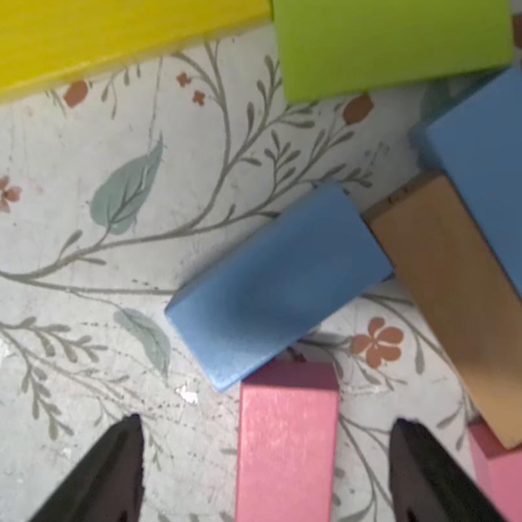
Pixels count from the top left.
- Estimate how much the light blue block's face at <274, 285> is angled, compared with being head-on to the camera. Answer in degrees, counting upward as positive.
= -18
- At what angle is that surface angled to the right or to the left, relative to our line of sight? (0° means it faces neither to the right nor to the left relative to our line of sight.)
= 1 degree left.
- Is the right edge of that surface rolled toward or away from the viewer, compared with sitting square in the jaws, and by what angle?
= 1 degree toward.
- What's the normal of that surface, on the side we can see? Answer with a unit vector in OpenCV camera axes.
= [-0.05, 0.25, -0.97]
